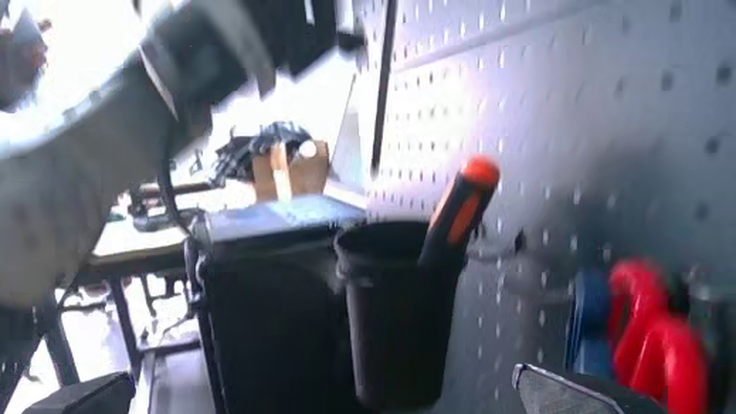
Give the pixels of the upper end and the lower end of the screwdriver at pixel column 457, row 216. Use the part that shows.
column 486, row 157 and column 431, row 271
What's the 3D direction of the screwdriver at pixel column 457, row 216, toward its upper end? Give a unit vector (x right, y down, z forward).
(0.38, -0.92, -0.11)
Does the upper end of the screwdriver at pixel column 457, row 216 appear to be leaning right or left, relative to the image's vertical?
Right
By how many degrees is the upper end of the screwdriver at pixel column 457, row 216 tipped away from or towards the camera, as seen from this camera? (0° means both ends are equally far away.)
Towards the camera by 4°
